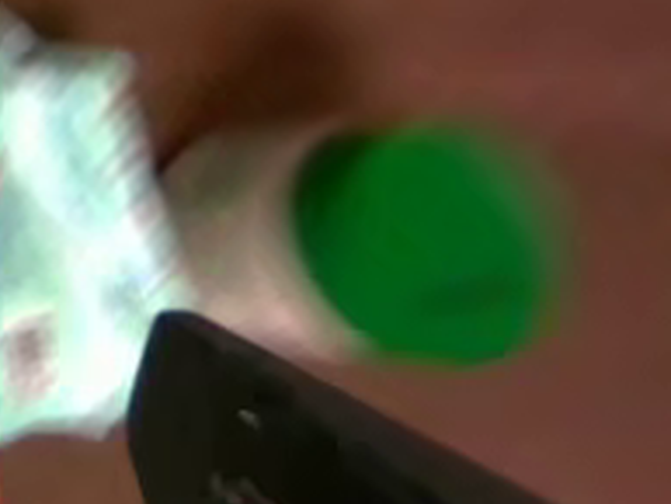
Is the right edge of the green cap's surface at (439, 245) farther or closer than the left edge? farther
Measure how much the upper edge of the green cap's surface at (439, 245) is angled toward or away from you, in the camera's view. 2° away
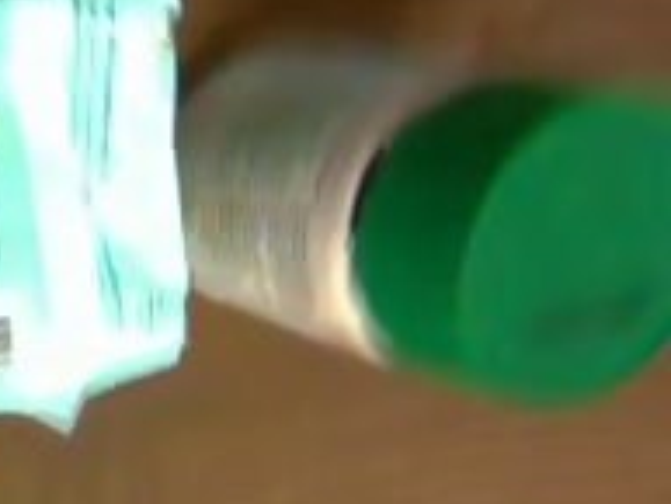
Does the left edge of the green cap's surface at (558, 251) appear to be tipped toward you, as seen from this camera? yes
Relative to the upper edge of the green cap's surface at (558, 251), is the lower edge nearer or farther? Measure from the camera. farther
